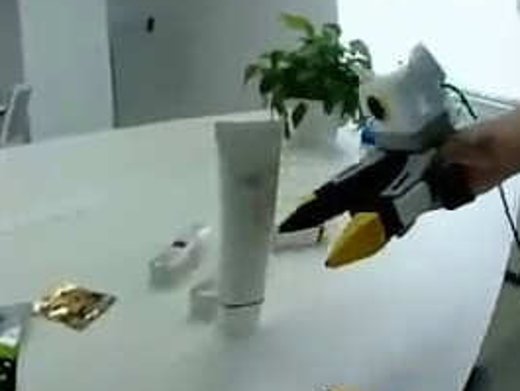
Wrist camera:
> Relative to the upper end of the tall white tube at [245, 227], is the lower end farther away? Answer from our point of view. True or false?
True.
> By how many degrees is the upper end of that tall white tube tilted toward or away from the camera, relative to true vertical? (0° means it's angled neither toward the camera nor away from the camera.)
1° away.
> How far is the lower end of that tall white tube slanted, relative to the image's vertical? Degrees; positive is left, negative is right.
3
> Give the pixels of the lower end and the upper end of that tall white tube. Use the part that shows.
[236, 335] and [247, 120]
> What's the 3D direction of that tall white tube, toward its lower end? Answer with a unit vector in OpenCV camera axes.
(-0.04, 0.95, 0.31)
